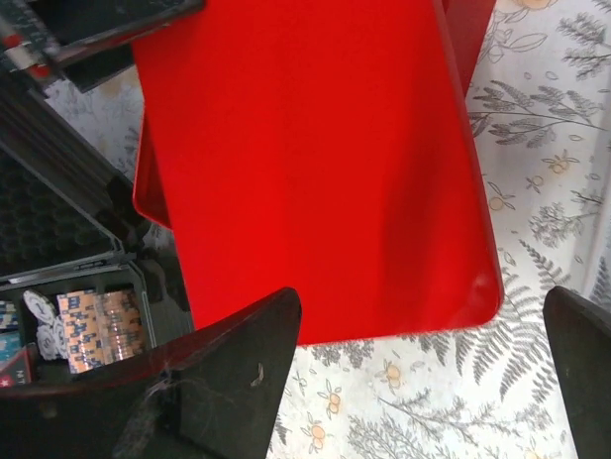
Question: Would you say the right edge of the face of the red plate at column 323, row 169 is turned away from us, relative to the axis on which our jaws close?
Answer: no

